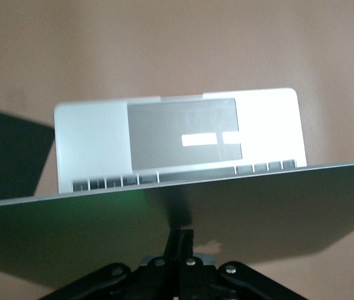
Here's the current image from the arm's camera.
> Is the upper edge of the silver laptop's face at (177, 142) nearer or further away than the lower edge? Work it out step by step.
Normal (right, down, forward): (0.03, -0.12, -0.99)
Result: further away
